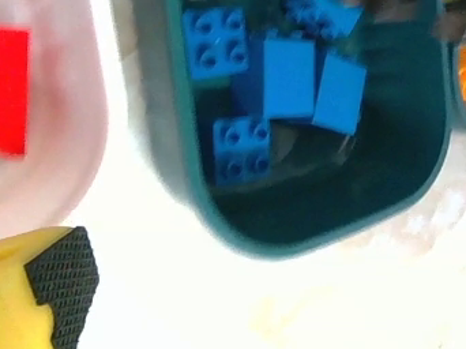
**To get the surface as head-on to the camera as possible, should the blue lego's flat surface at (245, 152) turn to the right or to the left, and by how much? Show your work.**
Normal (right, down, forward): (0.44, 0.19, -0.88)
Result: turn it to the left by 28 deg

